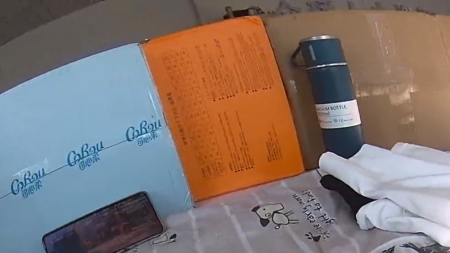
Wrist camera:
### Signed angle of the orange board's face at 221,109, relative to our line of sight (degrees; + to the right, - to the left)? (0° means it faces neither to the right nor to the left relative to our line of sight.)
4

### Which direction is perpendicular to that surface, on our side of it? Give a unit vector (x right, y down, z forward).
(0.08, 0.02, -1.00)

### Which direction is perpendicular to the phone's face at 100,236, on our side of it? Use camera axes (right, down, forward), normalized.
(0.14, -0.68, -0.72)

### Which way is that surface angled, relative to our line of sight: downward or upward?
Up.

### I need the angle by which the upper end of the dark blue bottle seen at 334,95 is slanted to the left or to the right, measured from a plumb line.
0°.

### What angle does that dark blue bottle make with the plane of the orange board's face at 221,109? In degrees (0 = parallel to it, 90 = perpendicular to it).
3°.

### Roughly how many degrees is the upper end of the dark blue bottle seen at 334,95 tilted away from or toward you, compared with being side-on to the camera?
Toward by 3°.

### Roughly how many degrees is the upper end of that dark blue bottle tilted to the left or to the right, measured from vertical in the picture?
Left by 13°.

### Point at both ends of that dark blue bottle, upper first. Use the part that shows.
318,35 and 345,157

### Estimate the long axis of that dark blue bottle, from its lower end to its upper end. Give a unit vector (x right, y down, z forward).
(-0.26, -0.96, -0.09)

